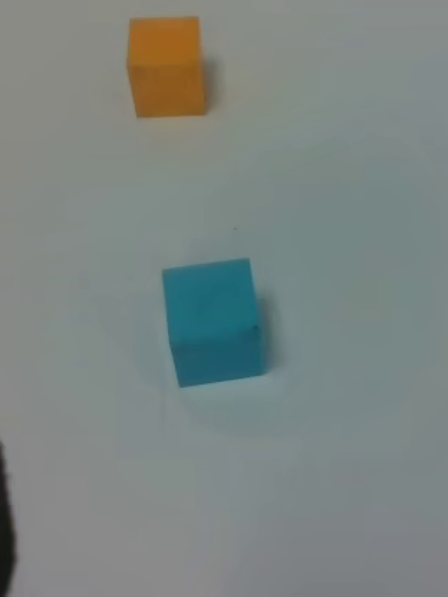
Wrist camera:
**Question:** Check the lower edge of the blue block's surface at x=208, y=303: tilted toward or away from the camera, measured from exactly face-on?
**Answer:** Toward

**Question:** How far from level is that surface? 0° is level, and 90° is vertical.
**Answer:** 5 degrees

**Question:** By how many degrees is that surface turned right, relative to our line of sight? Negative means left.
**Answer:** -5

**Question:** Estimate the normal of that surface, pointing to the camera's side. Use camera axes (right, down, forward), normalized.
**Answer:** [-0.06, -0.51, -0.86]

